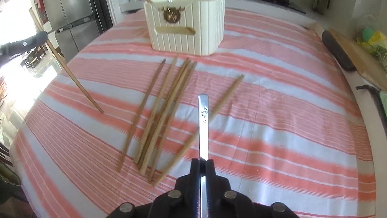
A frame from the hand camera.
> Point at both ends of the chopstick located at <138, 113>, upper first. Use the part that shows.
<165, 58> and <118, 170>
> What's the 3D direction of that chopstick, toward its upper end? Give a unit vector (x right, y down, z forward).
(0.16, -0.78, 0.61)
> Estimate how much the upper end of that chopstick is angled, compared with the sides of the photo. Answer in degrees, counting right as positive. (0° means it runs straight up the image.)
23
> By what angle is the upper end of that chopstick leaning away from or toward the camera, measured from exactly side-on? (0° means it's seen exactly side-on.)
35° away.
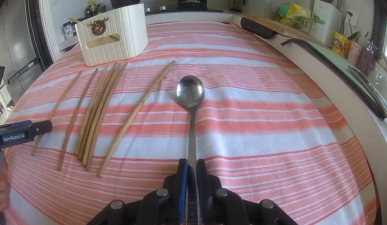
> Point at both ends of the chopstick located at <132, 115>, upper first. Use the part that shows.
<174, 59> and <98, 175>
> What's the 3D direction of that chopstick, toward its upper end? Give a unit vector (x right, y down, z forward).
(0.22, -0.67, 0.71)
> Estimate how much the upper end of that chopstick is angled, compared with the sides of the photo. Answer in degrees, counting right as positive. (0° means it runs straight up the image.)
33
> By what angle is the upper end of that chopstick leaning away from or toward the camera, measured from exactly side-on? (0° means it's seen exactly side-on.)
43° away.
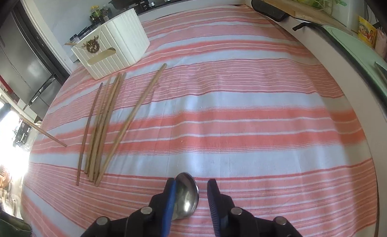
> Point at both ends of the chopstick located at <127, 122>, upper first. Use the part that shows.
<166, 64> and <97, 186>
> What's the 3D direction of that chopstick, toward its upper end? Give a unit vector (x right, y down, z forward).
(0.33, -0.80, 0.51)
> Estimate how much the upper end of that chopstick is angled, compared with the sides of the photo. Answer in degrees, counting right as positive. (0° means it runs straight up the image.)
30
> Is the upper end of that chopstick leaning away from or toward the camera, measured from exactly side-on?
Away.
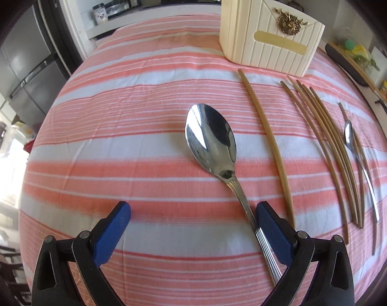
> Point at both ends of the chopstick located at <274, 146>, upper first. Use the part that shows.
<238, 69> and <292, 228>
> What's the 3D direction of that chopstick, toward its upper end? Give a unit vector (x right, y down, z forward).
(-0.10, -0.89, 0.44)
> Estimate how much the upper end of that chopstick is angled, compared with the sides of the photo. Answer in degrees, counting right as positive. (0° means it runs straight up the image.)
-19
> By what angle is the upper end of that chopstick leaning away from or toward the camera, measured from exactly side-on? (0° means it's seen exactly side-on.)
30° away.
